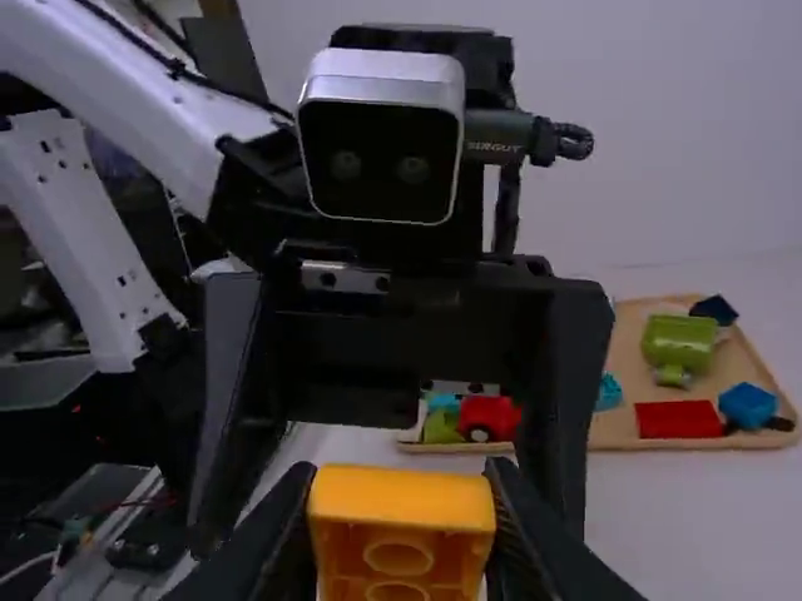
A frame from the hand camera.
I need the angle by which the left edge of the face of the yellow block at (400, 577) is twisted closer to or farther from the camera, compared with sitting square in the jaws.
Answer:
2° farther from the camera.
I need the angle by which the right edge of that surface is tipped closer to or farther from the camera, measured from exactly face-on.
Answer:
4° closer to the camera.
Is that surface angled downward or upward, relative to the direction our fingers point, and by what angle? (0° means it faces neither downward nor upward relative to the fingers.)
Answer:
4° downward.
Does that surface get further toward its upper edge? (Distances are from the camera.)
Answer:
No.
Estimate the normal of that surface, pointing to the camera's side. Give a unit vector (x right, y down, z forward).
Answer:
[-0.03, 0.48, -0.88]
